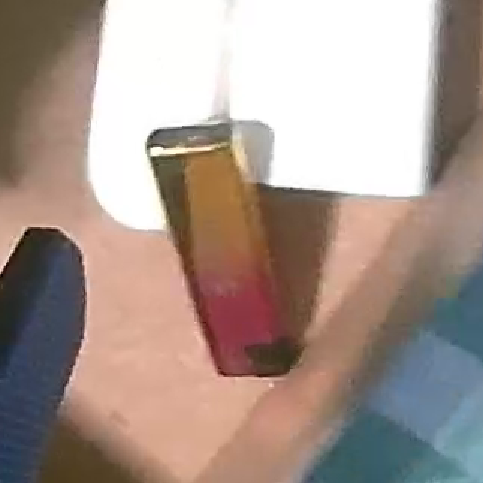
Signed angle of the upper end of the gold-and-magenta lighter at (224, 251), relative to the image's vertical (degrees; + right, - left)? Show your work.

Ends: upper (188, 121); lower (262, 380)
Result: -16

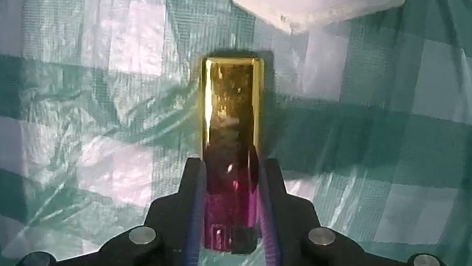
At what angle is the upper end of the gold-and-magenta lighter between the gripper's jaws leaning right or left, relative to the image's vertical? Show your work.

Ends: upper (233, 56); lower (230, 253)
Result: 1° right

